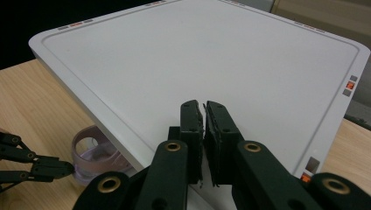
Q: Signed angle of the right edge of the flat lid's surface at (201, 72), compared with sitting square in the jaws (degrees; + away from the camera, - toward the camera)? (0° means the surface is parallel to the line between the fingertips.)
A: 3
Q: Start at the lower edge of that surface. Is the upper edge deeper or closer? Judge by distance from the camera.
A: deeper
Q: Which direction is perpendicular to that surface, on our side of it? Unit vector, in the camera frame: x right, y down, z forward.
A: [0.07, -0.68, -0.73]
